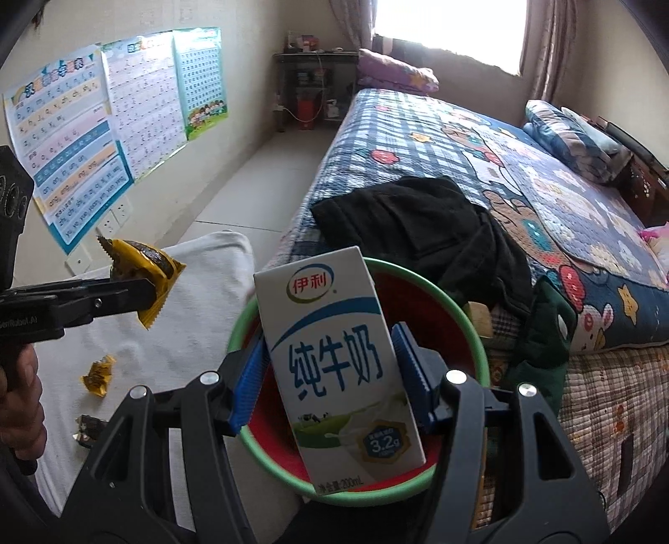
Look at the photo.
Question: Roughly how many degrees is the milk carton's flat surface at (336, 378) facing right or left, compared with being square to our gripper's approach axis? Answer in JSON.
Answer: {"direction": "left", "degrees": 3}

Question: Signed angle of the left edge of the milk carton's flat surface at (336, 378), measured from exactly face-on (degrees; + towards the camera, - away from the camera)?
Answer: -1

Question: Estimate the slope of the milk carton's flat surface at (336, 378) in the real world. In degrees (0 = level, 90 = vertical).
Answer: 21 degrees.

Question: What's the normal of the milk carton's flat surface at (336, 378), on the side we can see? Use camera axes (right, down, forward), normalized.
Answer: x=-0.03, y=-0.32, z=-0.95

